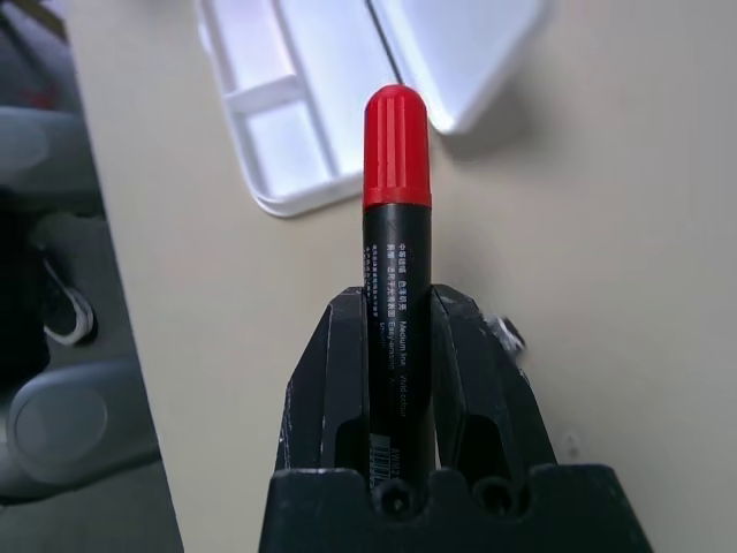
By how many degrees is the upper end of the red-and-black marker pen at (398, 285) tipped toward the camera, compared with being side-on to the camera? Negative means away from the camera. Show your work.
Ends: upper (393, 85); lower (403, 488)
Axis, lower to upper (right, down, forward): (-0.02, -1.00, 0.05)
Result: -2

